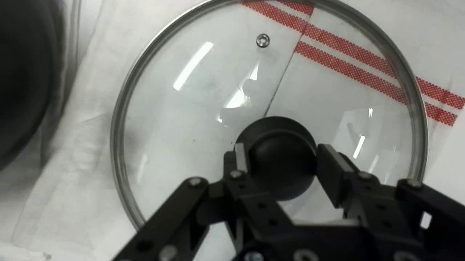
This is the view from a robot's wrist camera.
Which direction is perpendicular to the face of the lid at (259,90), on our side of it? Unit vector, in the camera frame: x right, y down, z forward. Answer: [0.00, 0.12, -0.99]
